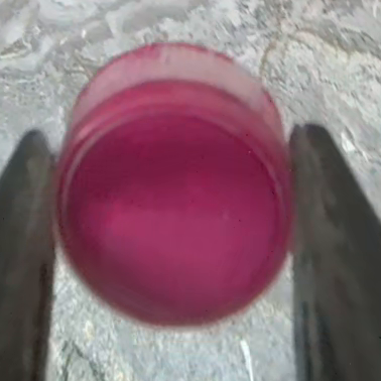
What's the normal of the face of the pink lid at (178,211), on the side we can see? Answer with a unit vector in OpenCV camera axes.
x=-0.05, y=0.48, z=-0.88
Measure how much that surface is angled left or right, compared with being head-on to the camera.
4° left
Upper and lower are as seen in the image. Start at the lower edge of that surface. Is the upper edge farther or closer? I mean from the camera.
Closer
